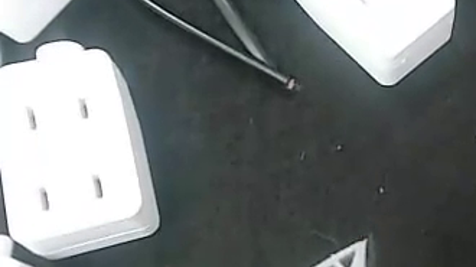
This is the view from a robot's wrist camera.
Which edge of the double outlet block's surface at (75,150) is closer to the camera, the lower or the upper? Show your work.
Normal (right, down, forward): [-0.14, -0.39, -0.91]
Result: the lower edge
